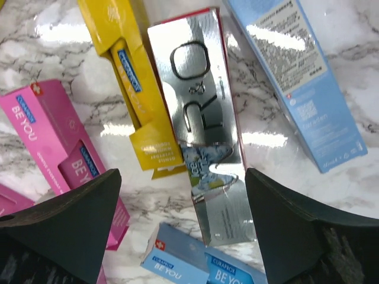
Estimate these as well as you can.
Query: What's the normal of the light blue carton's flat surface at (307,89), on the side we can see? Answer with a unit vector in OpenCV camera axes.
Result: [-0.10, 0.36, -0.93]
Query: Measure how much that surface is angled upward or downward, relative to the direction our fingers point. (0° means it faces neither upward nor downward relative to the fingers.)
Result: 29° up
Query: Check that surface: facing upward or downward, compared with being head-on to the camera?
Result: down
